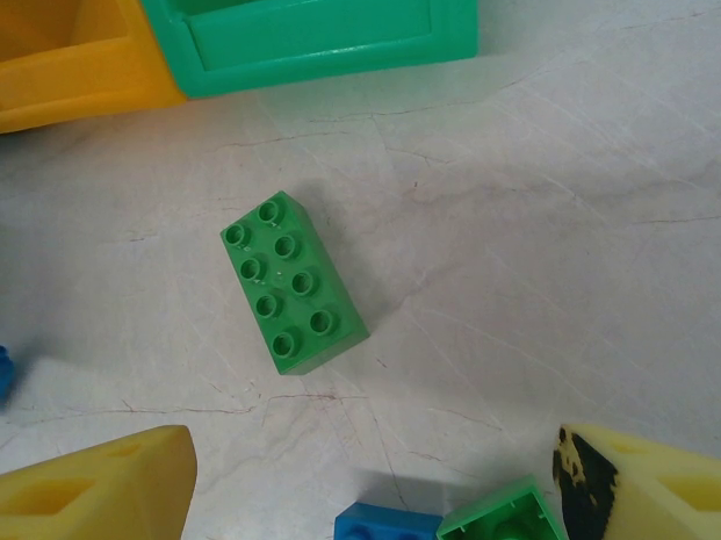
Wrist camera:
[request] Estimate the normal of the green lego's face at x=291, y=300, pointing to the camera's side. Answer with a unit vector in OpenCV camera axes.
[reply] x=-0.32, y=-0.22, z=-0.92
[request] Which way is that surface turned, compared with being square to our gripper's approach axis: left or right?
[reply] Left
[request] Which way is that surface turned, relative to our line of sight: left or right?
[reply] Left
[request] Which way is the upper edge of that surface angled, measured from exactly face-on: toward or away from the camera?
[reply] Away
